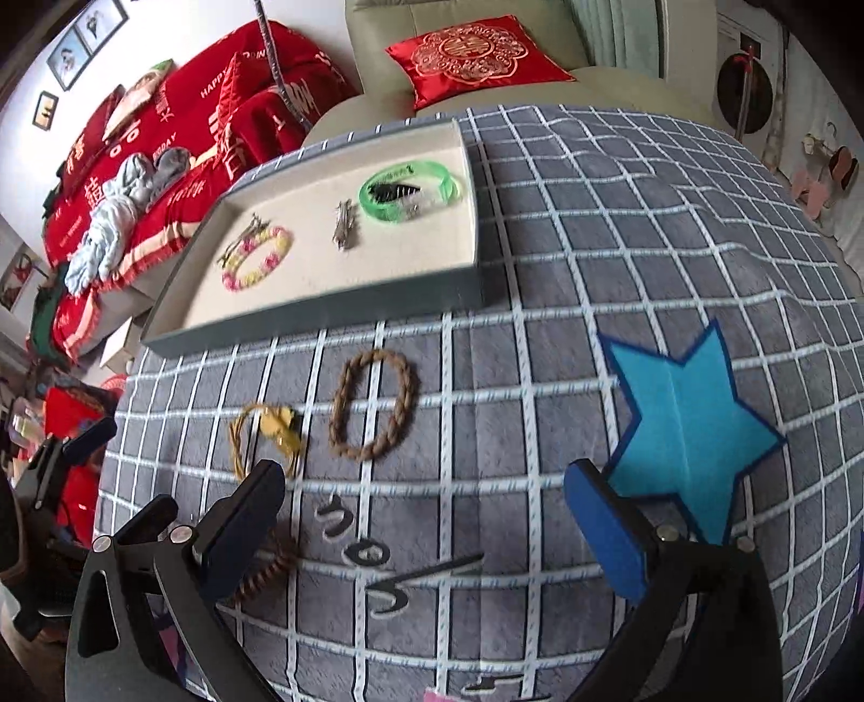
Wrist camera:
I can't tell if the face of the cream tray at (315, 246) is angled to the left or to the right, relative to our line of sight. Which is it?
To the left
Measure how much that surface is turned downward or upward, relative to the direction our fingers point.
41° upward
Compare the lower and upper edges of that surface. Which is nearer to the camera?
The lower edge
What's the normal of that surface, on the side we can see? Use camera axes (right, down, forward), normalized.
(-0.22, -0.48, -0.85)
